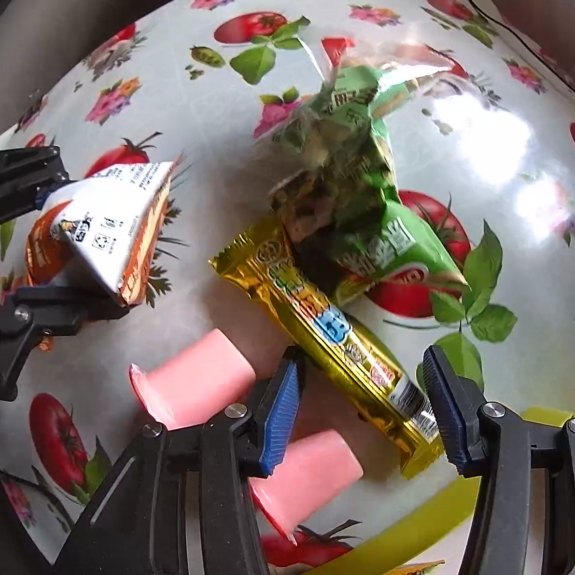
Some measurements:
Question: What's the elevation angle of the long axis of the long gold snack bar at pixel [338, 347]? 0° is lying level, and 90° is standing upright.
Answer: 0 deg.

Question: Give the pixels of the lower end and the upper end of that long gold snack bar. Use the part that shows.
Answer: [444, 450] and [240, 234]

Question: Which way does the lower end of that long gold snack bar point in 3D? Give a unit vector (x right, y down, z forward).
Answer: (0.65, 0.73, -0.20)

